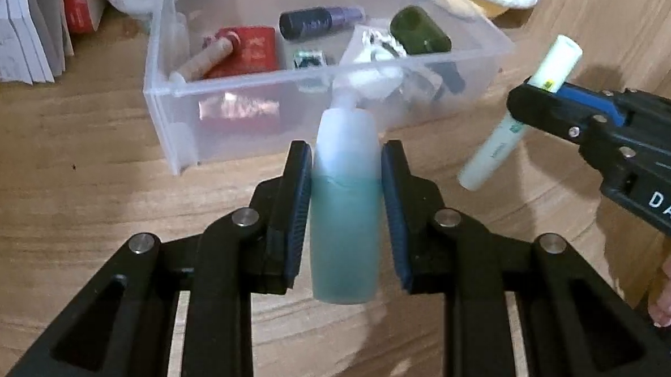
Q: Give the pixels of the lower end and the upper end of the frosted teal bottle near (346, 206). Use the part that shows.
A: (343, 303) and (349, 107)
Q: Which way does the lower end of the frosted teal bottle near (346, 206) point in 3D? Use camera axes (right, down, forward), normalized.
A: (-0.04, 0.98, -0.18)
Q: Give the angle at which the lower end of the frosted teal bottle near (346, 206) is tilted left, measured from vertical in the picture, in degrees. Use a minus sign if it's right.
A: 2
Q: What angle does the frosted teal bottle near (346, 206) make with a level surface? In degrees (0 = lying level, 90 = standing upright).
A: 19°.
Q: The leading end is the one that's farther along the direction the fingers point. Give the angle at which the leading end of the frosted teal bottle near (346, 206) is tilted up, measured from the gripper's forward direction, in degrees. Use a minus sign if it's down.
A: 44
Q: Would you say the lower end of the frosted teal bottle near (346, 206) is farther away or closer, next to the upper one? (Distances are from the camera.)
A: Closer.
